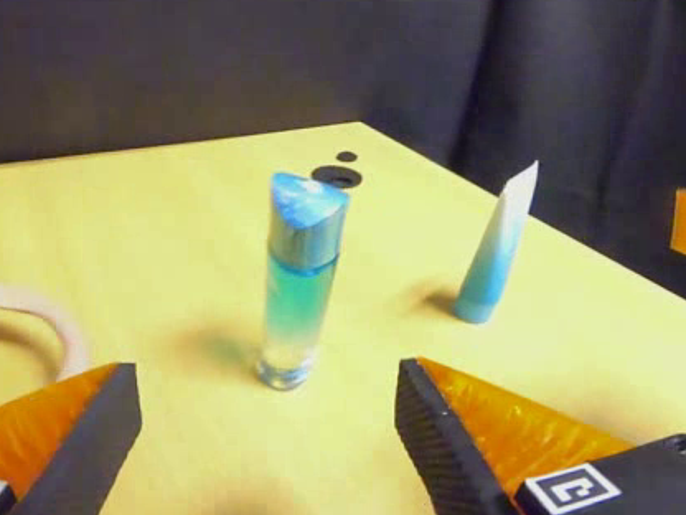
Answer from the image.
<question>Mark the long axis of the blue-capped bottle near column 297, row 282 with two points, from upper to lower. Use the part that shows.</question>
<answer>column 312, row 176 and column 282, row 388</answer>
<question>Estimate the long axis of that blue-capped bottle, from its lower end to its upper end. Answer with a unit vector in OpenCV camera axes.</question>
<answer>x=0.13, y=-0.77, z=-0.62</answer>
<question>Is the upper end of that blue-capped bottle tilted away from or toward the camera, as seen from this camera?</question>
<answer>Toward.</answer>
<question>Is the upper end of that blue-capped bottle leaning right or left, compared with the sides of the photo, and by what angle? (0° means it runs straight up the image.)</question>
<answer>Right by 8 degrees.</answer>
